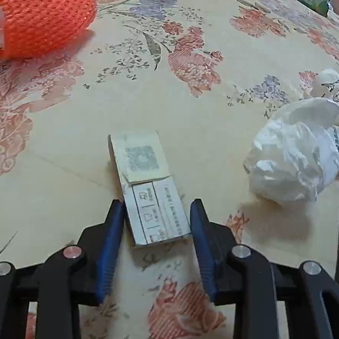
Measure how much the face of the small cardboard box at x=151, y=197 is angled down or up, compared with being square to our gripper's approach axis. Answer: up by 45 deg
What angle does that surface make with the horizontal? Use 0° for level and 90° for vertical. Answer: 6 deg
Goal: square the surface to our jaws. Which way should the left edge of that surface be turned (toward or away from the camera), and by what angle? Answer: turn it away from the camera by 7 deg
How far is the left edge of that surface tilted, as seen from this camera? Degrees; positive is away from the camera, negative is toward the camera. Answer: -7
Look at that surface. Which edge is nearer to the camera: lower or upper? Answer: the lower edge
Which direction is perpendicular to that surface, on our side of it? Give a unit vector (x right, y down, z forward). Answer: (0.19, -0.41, -0.89)
